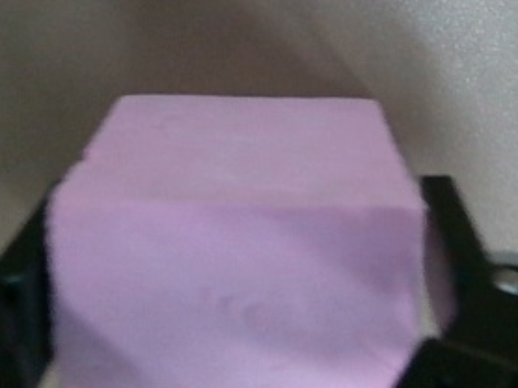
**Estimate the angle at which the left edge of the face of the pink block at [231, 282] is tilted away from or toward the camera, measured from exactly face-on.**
away from the camera by 6°

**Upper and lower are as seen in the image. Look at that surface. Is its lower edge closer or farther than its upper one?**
farther

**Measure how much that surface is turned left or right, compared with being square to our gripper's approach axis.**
0°

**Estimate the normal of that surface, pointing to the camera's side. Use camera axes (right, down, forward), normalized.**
[-0.05, 0.41, -0.91]

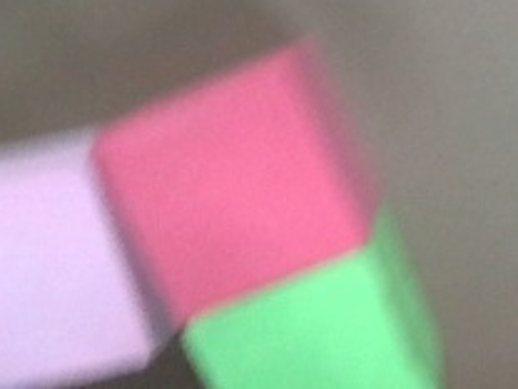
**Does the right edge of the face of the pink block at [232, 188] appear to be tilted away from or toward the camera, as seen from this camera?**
toward the camera

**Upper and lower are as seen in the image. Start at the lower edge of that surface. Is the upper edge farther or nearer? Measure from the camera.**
nearer

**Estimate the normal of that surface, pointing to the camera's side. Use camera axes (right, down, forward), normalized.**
[-0.17, 0.22, -0.96]

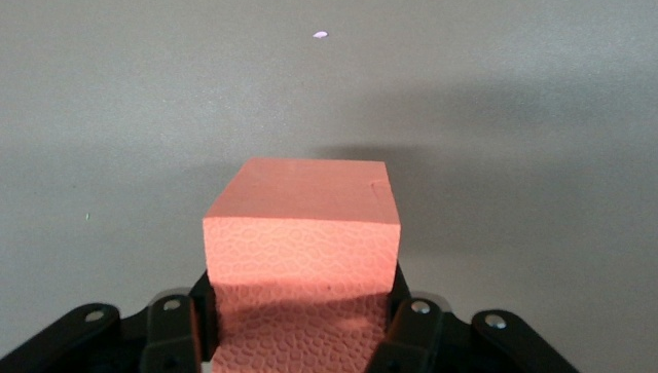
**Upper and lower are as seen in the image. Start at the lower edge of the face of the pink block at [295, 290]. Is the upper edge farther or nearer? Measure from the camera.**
nearer

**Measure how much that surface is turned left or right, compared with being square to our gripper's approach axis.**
left by 1°

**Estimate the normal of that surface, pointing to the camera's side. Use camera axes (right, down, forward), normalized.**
[-0.03, 0.33, -0.94]

